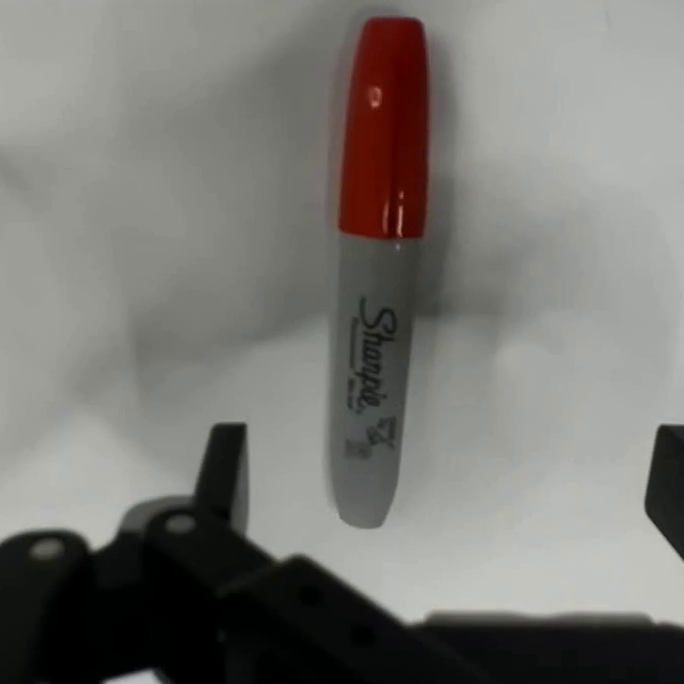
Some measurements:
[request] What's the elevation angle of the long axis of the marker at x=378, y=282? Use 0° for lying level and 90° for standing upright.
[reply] 0 degrees
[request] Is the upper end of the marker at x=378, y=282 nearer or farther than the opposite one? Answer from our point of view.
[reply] nearer
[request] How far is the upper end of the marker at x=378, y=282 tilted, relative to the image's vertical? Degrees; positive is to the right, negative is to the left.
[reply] 4
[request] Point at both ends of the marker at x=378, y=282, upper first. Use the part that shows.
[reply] x=399, y=17 and x=359, y=526
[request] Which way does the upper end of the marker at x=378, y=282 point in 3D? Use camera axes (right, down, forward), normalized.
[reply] (0.06, -0.95, -0.31)
